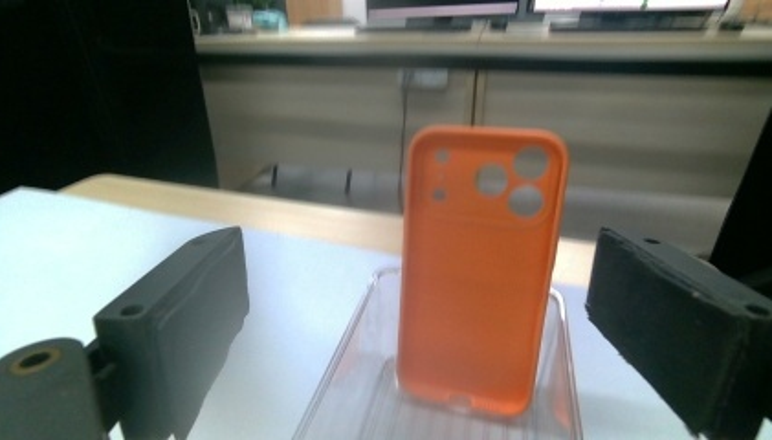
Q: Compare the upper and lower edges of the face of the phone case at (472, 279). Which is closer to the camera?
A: The upper edge.
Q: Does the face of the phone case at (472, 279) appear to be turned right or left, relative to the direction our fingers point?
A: Left.
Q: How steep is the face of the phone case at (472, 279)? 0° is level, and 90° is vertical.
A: 70 degrees.
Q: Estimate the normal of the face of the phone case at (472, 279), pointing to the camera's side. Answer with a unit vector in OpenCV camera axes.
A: x=-0.24, y=0.22, z=-0.95
